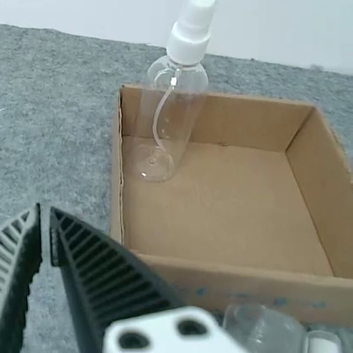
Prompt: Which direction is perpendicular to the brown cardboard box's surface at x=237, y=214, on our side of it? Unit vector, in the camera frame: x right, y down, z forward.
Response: [0.24, -0.62, -0.74]

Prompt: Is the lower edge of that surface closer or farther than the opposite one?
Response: closer

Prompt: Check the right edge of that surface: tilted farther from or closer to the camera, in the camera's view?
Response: farther

